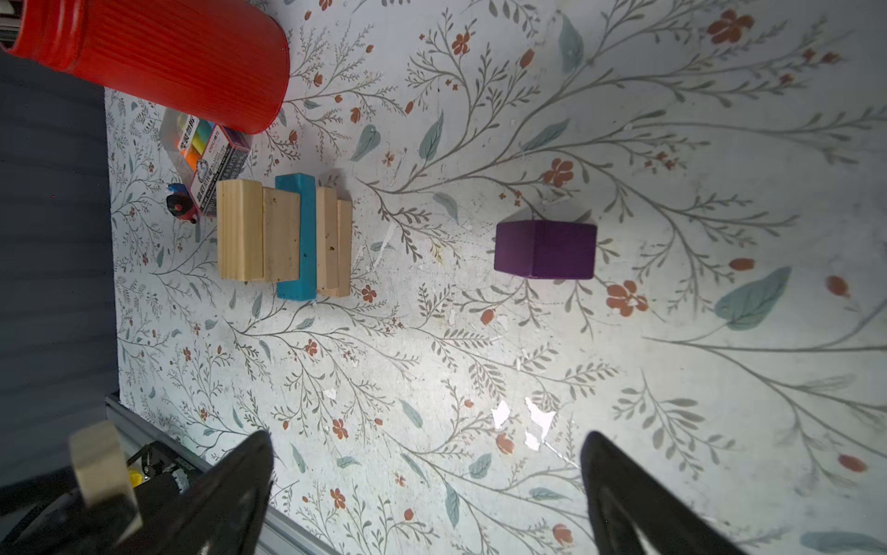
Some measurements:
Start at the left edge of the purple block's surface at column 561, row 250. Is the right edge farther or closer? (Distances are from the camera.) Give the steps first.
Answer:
Normal (right, down, forward): x=0.32, y=0.18, z=-0.93
Result: farther
